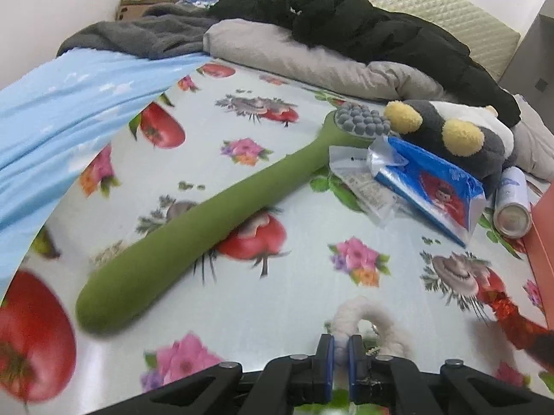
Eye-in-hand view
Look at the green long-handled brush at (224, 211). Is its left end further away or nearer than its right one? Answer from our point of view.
Nearer
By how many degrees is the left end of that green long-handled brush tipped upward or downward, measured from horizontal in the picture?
36° down
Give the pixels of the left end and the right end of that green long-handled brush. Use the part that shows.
(83, 329) and (383, 114)
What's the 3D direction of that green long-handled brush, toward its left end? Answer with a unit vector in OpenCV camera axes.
(-0.55, 0.44, -0.71)
